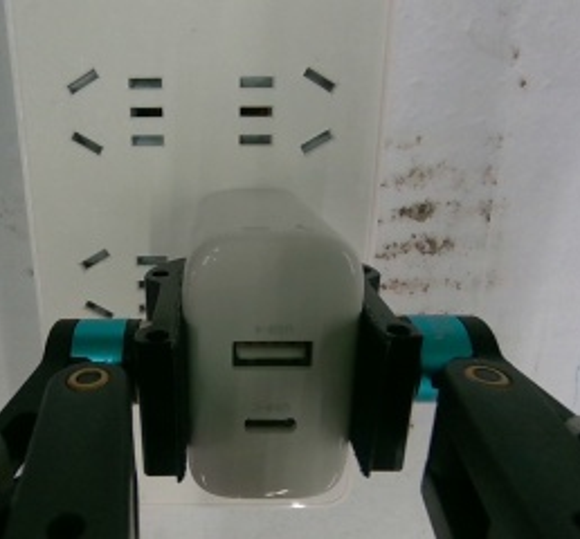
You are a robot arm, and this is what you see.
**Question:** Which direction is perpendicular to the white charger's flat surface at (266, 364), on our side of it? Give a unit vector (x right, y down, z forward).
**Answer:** (0.16, 0.24, -0.96)

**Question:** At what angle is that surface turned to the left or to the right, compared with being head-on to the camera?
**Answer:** 7 degrees right.

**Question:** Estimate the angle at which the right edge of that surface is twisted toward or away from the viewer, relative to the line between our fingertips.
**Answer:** 0 degrees.

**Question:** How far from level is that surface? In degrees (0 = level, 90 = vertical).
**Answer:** 2 degrees.

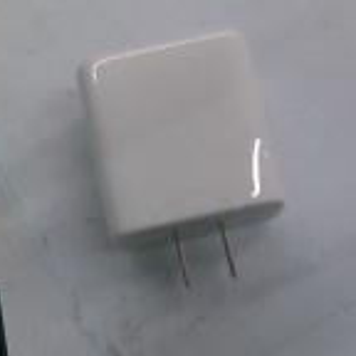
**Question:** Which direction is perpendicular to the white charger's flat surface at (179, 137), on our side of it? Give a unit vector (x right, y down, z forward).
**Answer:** (-0.05, -0.29, -0.95)

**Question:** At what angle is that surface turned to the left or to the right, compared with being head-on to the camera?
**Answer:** 3 degrees left.

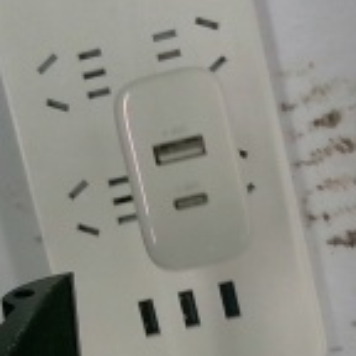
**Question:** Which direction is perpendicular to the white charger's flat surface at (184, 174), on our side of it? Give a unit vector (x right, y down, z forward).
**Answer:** (-0.05, -0.07, -1.00)

